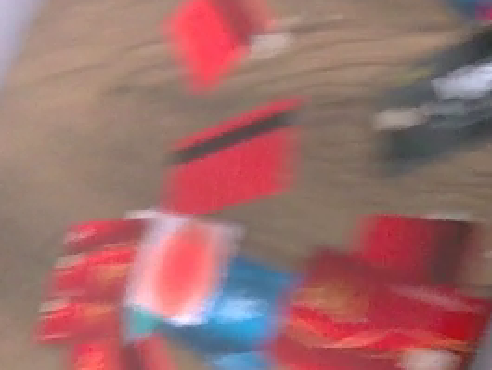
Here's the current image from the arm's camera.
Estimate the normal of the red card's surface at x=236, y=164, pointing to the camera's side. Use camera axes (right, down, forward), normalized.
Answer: [-0.64, -0.42, -0.64]
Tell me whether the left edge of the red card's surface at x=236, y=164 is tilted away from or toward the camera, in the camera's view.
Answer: Away from the camera.
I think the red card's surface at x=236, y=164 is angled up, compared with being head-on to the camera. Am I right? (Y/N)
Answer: Y
